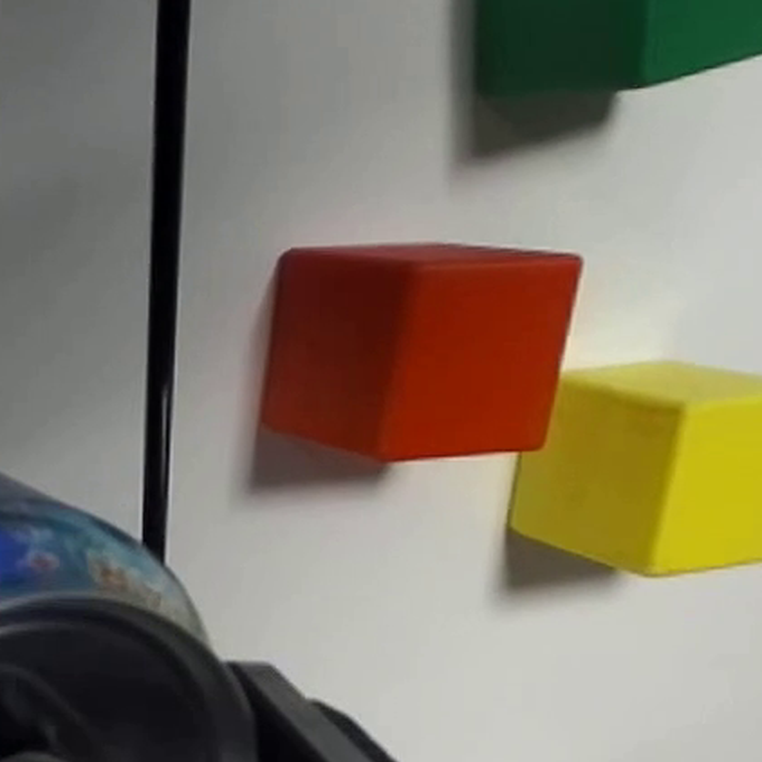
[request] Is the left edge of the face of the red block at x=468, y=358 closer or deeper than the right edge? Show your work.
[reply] Normal (right, down, forward): (0.62, 0.26, -0.74)
Result: Closer
